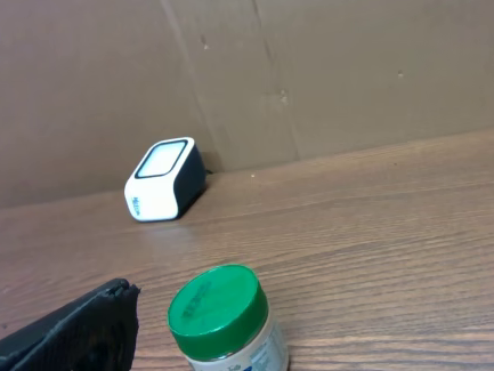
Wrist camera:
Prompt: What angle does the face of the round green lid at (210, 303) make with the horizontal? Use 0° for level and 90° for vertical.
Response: 1°

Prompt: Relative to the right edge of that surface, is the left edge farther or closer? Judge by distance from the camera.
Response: farther

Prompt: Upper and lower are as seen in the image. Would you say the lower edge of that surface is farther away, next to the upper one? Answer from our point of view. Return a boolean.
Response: false

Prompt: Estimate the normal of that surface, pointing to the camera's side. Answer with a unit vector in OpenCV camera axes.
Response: x=-0.33, y=-0.85, z=-0.41

